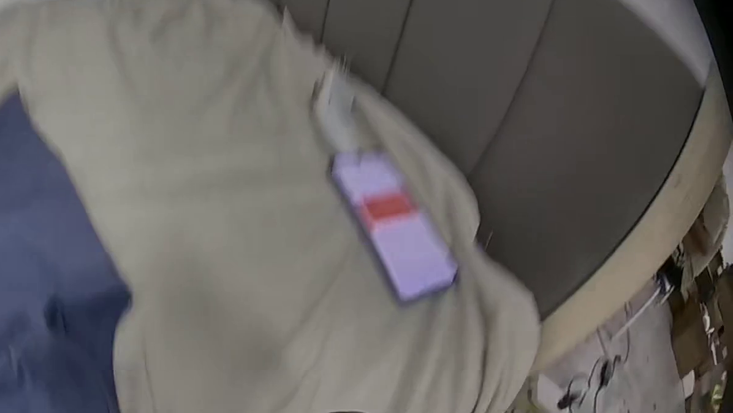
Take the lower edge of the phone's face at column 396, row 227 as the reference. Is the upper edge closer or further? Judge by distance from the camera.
Further
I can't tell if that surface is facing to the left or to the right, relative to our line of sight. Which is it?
Right
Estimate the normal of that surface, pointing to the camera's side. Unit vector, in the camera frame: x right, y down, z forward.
(0.34, -0.63, -0.69)
